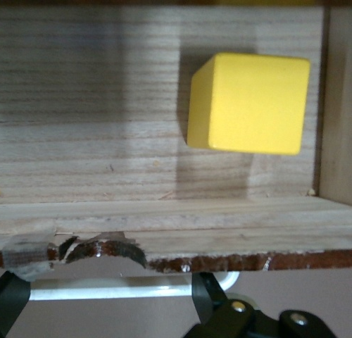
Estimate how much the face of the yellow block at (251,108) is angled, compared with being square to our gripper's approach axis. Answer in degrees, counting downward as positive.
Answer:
0
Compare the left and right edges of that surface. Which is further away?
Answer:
the right edge
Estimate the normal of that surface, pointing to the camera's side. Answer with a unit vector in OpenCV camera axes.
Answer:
[0.20, 0.08, -0.98]
